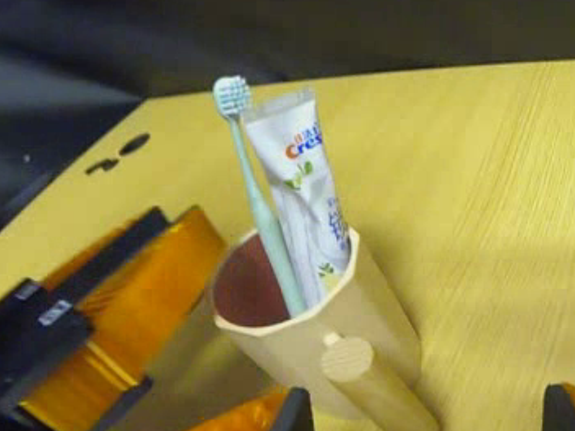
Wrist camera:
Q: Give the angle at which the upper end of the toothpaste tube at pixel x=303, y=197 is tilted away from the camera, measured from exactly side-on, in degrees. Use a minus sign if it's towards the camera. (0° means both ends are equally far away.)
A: -16
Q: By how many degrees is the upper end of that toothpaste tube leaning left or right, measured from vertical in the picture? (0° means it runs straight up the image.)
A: 14° left
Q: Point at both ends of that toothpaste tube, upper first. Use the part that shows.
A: x=279, y=93 and x=332, y=301
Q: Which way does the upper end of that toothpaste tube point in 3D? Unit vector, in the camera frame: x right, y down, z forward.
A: x=-0.22, y=-0.93, z=-0.28
